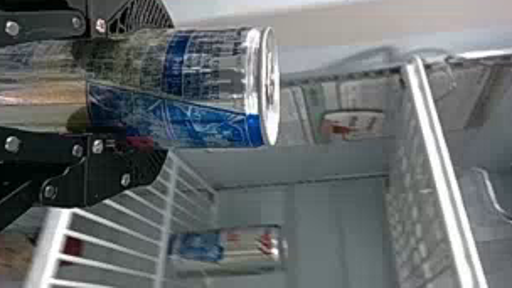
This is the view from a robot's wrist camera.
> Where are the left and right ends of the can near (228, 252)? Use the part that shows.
(167, 258) and (285, 246)
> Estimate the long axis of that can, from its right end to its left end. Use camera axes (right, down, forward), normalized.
x=-0.98, y=0.12, z=0.18
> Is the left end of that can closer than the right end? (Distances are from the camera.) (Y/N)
N
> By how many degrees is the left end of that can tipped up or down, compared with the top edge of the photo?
Down by 6°.
